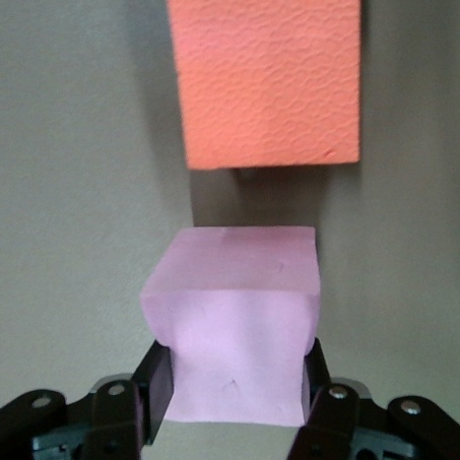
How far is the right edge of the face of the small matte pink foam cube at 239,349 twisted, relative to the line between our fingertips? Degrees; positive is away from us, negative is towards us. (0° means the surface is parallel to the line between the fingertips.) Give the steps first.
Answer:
Normal (right, down, forward): x=-0.16, y=0.41, z=-0.90
Line between the fingertips: x=1.00, y=-0.02, z=-0.09
Result: -5
